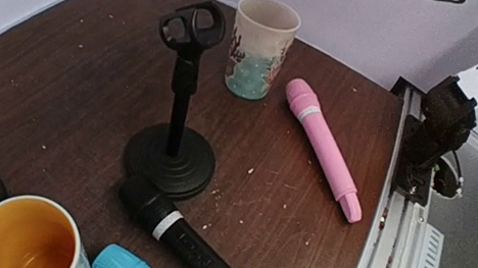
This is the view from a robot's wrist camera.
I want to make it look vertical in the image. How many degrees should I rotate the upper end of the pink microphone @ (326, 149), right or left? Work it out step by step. Ends: upper (291, 80); lower (357, 221)
Result: Turn it 25° right.
